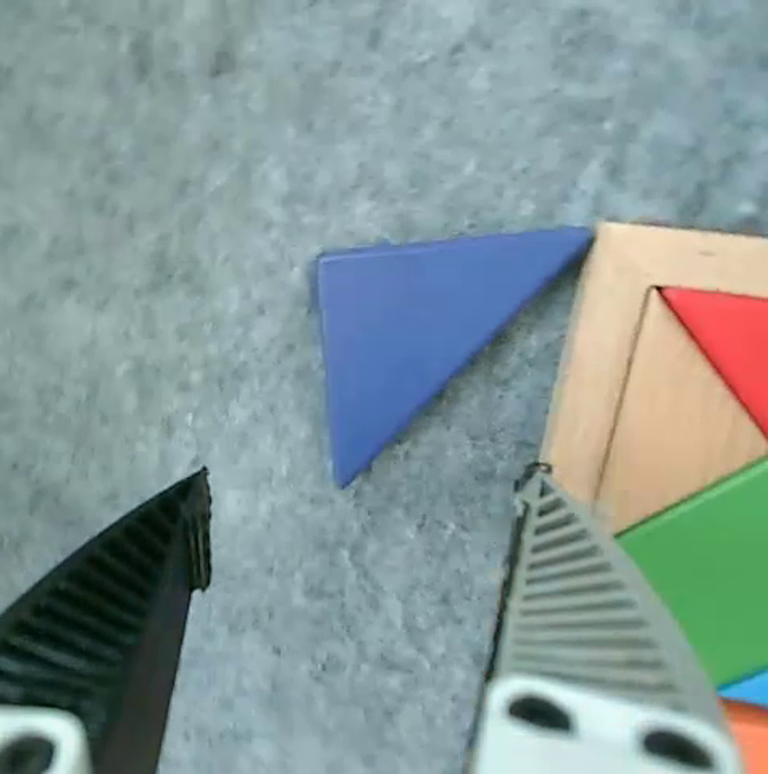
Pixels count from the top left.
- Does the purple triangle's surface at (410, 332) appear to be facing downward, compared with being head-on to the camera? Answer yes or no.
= yes
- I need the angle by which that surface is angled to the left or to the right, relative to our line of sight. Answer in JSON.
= {"direction": "left", "degrees": 4}
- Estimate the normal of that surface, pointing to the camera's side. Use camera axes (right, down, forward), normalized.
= [-0.10, 0.26, -0.96]
